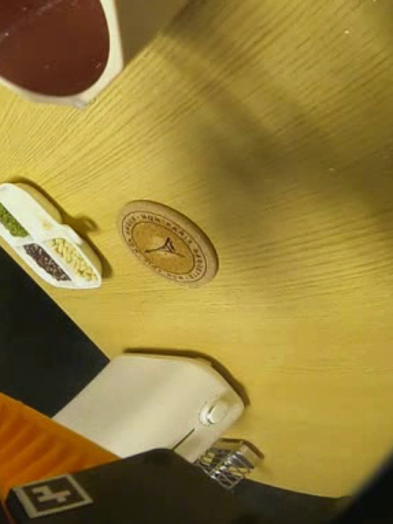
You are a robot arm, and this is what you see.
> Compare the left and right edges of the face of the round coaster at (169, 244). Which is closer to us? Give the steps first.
Normal (right, down, forward): [-0.48, 0.74, -0.48]
Result: right
